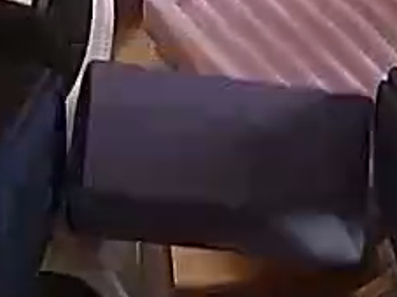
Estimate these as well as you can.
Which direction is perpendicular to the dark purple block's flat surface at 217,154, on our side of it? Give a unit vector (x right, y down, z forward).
[0.06, -0.31, -0.95]
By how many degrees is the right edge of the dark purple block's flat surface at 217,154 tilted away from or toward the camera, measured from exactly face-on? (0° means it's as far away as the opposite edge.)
4 deg away.
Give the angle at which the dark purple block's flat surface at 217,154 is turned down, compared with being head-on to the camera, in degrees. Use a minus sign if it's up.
-18
